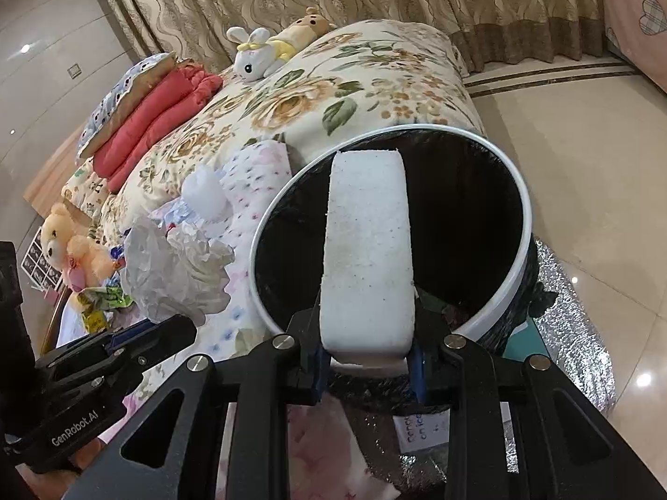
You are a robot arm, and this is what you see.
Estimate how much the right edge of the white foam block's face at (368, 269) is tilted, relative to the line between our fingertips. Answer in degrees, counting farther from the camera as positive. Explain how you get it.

Normal (right, down, forward): (-0.20, -0.43, -0.88)
Line between the fingertips: (0.99, 0.01, -0.11)
Result: -6

